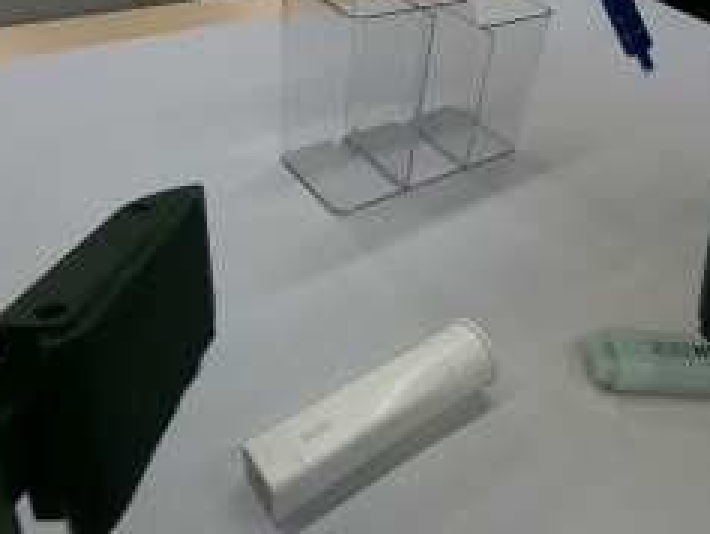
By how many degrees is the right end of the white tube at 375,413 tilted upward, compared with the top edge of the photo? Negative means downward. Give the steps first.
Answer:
Ends: right 487,342; left 253,489
Result: 32
